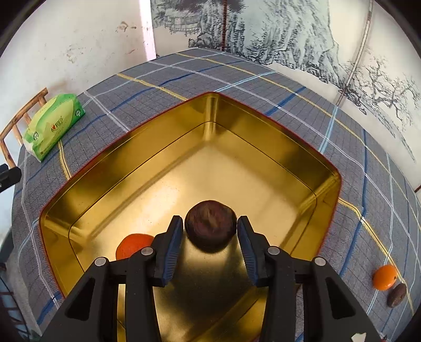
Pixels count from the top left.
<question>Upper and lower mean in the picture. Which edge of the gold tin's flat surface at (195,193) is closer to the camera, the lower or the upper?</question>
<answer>Lower</answer>
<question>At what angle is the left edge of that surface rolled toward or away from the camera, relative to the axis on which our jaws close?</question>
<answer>2° toward</answer>
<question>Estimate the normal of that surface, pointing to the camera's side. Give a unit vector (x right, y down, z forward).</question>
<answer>(0.05, -0.56, -0.83)</answer>
